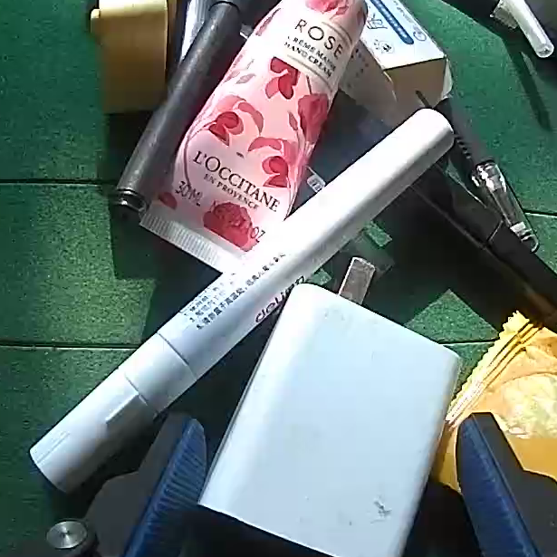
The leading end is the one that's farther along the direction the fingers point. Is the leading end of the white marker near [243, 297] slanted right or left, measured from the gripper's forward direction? Right.
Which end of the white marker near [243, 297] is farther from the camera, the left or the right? Right.
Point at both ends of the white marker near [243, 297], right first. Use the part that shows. [449, 122] and [43, 475]
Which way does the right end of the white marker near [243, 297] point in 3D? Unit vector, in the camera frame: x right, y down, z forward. (0.73, -0.64, 0.23)
